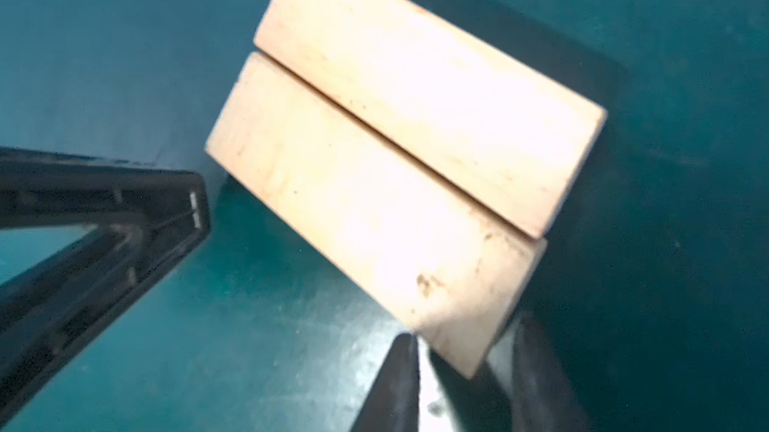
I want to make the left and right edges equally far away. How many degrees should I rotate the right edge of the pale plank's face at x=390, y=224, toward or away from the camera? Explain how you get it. Normal (right, down, forward): (-0.44, 0.06, -0.89)
Result: Turn it 26° away from the camera
